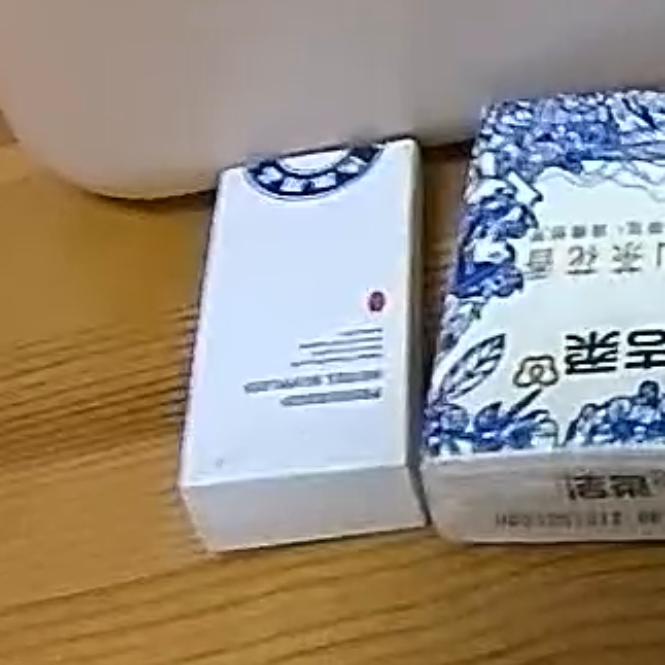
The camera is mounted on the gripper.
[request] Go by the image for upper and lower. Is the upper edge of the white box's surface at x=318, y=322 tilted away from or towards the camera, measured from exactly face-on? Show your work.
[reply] Normal (right, down, forward): x=-0.24, y=-0.64, z=-0.73
Result: Away from the camera
